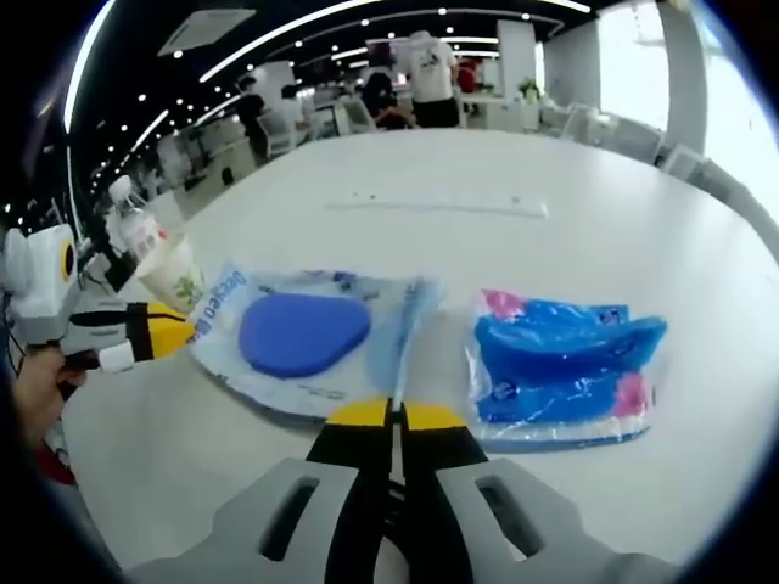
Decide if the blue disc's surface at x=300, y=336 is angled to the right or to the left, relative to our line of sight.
Left.
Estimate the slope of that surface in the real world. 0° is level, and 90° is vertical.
3 degrees.
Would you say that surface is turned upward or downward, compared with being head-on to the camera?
Up.
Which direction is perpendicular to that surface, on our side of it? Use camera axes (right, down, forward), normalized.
(-0.19, -0.71, -0.68)
